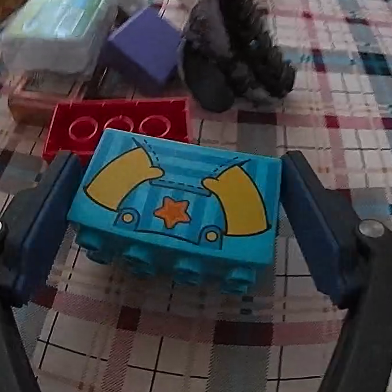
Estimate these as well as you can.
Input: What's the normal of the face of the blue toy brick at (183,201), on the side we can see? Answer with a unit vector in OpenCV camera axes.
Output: [0.03, -0.46, -0.89]
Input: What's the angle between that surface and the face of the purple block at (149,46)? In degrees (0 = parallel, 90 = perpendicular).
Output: 25°
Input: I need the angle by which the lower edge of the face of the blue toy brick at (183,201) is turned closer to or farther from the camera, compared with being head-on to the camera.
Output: 27° closer
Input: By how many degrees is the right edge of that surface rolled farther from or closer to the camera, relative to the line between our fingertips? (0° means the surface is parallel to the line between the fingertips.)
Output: 1° closer
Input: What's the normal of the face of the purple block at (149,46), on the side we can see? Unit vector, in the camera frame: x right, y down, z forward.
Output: [0.40, -0.23, -0.89]
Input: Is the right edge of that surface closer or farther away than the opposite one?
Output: Farther away
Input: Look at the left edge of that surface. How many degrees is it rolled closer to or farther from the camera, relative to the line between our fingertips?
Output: 20° closer
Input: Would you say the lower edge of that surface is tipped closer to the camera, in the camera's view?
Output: Yes
